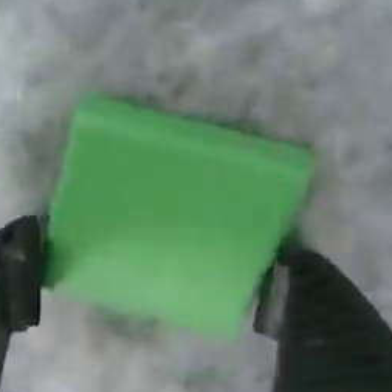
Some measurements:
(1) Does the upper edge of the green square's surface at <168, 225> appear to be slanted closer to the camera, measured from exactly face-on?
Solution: Yep
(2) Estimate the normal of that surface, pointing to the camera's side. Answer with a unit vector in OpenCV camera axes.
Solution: x=0.03, y=0.55, z=-0.84
